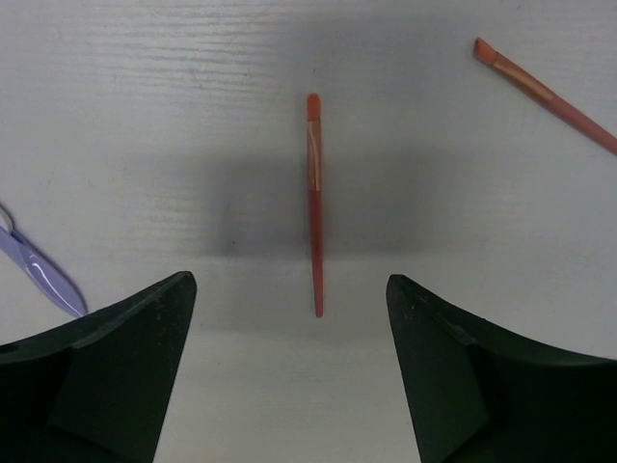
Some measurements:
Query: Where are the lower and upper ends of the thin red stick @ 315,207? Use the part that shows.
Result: 319,316 and 312,93
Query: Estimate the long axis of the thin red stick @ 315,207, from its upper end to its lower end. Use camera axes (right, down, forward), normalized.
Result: (0.04, 0.92, 0.40)
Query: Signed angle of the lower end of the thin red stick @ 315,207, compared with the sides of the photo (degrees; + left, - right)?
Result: -2
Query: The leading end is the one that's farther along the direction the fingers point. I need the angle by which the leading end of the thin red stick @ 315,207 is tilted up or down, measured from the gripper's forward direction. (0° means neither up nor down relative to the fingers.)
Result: Up by 64 degrees.
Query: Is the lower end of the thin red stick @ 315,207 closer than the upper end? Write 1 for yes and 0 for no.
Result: 0
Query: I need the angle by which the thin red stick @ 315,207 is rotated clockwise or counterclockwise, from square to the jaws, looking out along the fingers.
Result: Counterclockwise by 3 degrees.
